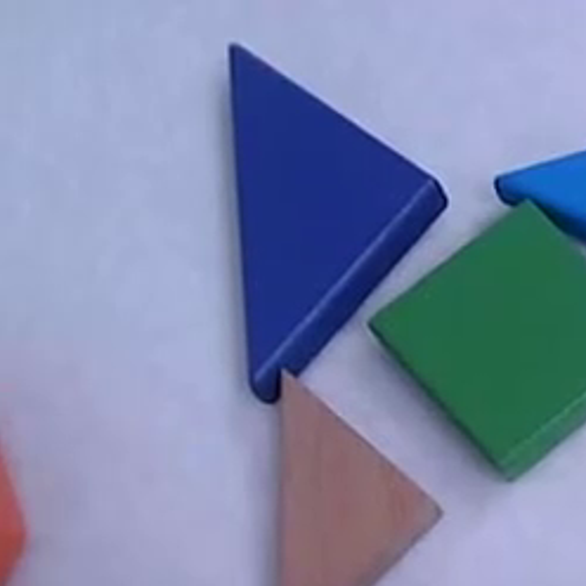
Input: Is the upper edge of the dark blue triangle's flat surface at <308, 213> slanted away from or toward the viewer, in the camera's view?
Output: Away
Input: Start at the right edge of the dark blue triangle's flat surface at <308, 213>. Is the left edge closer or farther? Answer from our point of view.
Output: Farther
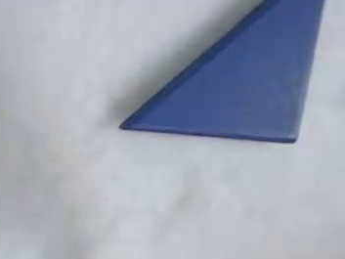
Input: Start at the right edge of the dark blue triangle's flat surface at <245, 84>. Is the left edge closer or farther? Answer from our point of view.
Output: Closer
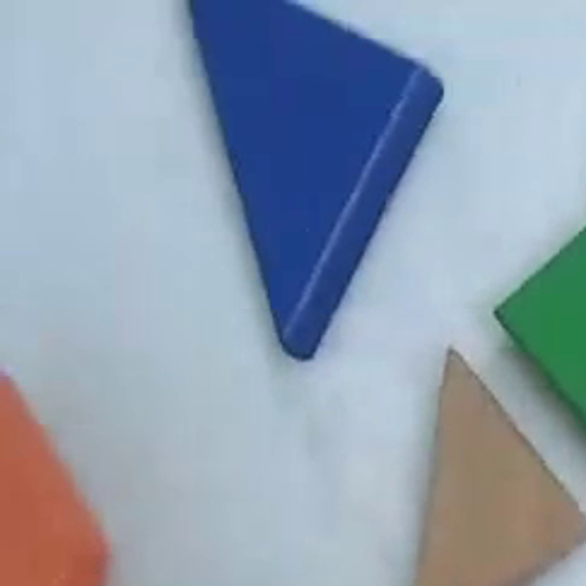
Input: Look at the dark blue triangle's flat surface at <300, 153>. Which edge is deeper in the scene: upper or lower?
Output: Upper
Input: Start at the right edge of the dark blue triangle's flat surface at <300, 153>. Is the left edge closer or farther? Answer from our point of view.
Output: Farther
